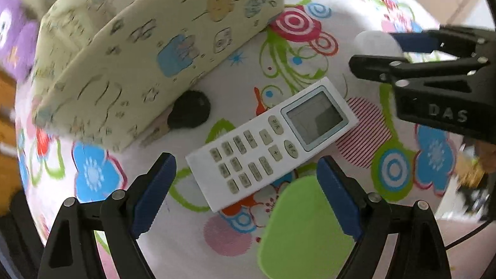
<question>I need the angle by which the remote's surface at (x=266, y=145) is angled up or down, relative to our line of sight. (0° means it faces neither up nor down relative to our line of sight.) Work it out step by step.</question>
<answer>Normal (right, down, forward): (-0.05, -0.15, -0.99)
Result: Up by 7°.</answer>
